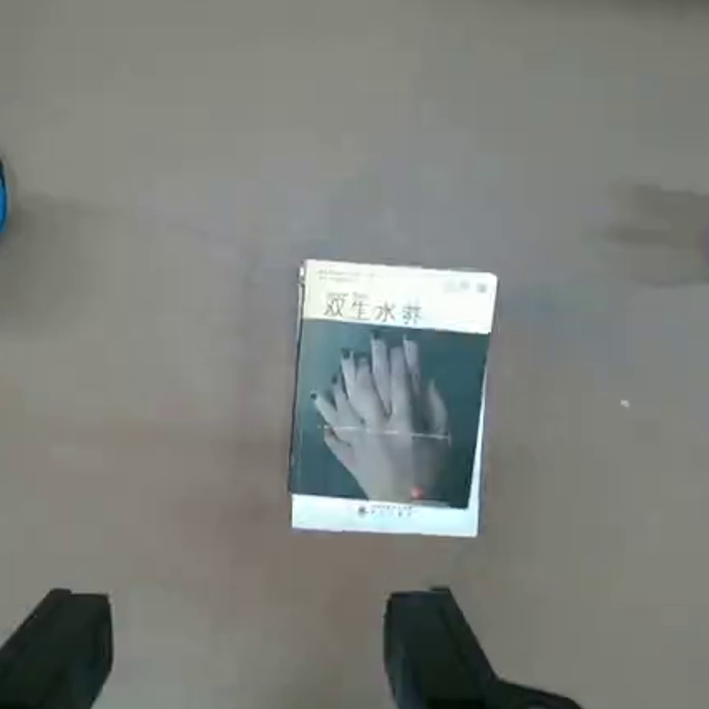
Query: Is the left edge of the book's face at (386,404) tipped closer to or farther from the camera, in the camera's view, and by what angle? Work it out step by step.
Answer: Normal (right, down, forward): [0.03, 0.07, -1.00]
Result: 5 deg closer.
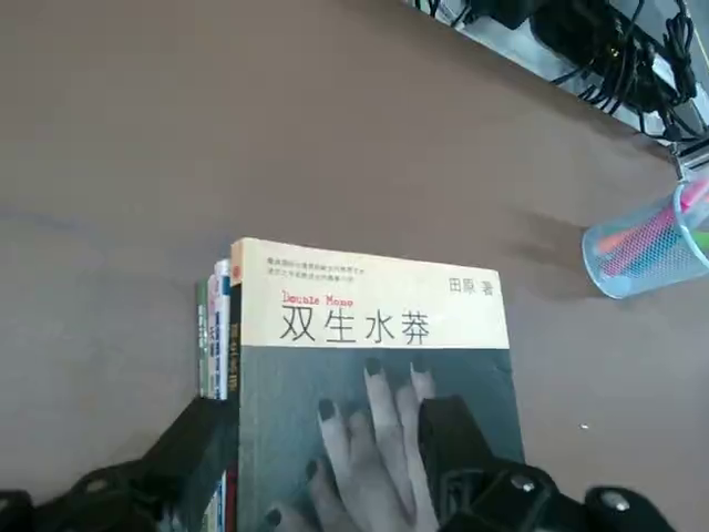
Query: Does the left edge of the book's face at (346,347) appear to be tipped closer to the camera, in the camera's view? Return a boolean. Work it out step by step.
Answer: Normal (right, down, forward): [0.49, -0.30, -0.82]
Result: True
